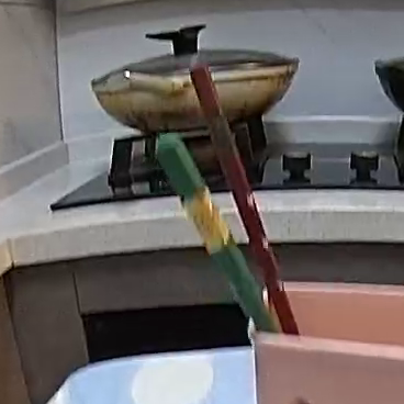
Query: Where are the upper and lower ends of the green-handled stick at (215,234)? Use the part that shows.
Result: (160,134) and (270,335)
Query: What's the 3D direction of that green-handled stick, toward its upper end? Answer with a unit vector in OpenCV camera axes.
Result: x=-0.45, y=-0.82, z=-0.35
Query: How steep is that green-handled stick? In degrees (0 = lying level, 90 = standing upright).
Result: 65 degrees.
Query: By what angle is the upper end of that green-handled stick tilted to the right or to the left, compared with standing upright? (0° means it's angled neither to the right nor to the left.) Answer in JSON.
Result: {"direction": "left", "degrees": 23}
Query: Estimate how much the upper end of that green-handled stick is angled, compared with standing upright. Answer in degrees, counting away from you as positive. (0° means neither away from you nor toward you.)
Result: -11
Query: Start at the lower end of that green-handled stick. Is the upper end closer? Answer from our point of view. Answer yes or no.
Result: Yes.
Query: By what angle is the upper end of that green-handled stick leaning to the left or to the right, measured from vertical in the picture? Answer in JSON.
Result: {"direction": "left", "degrees": 29}
